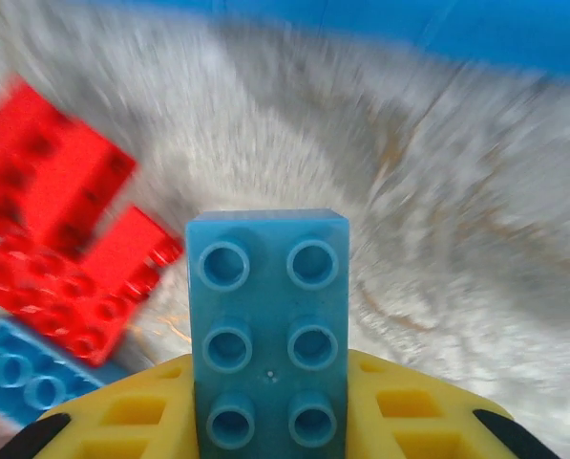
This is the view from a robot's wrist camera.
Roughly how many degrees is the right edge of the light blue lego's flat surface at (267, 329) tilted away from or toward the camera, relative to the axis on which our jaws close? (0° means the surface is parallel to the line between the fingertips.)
away from the camera by 1 degree
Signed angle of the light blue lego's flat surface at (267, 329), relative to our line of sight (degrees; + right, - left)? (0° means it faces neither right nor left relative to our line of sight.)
2
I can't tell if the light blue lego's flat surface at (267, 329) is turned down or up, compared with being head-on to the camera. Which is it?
down
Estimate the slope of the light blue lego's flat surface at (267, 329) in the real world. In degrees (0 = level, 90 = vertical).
8 degrees
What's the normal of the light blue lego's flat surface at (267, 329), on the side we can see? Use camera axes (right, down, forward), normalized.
x=0.07, y=0.08, z=-0.99
